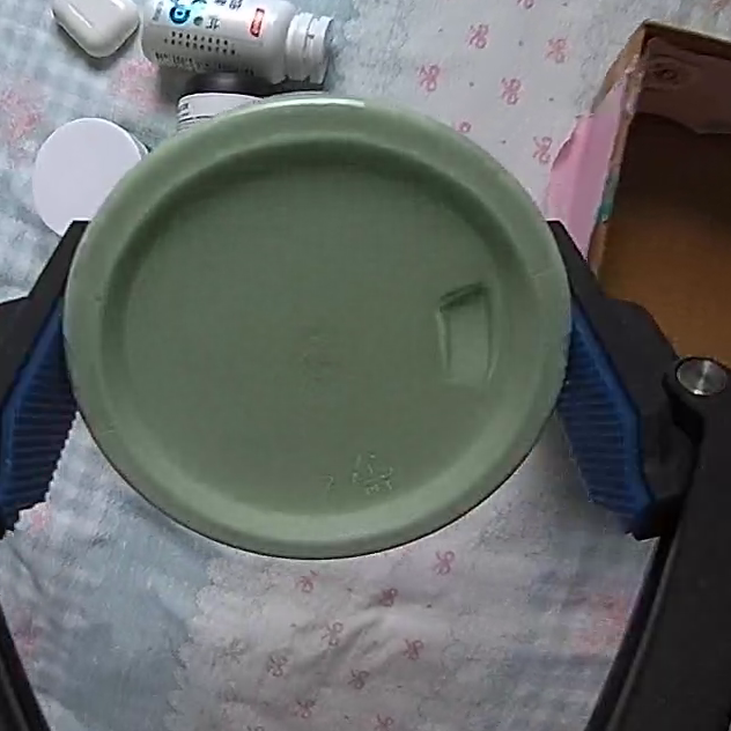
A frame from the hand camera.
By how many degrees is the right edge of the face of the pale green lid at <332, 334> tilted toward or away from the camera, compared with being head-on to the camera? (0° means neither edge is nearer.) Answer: 4° away
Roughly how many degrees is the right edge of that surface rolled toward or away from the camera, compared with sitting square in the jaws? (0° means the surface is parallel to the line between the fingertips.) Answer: 2° away
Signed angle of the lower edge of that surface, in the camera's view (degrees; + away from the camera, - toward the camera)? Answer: 20
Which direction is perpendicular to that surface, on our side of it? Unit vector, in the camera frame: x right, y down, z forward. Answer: (0.12, 0.39, -0.91)
